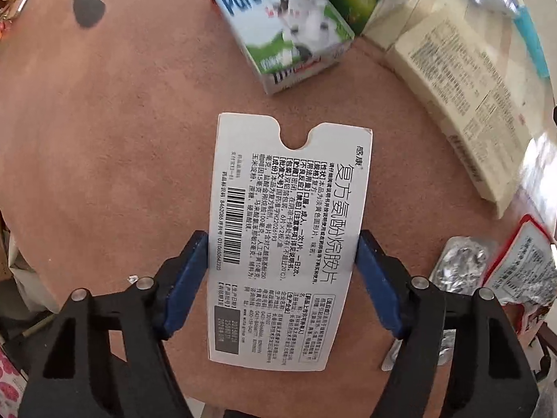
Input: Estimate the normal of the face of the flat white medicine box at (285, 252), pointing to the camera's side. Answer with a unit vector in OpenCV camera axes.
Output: (-0.05, 0.19, -0.98)
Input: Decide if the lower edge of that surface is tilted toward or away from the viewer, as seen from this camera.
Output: away from the viewer
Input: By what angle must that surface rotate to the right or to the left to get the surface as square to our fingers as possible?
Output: turn it 2 deg to the right
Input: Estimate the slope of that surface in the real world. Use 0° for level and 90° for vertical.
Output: 4 deg
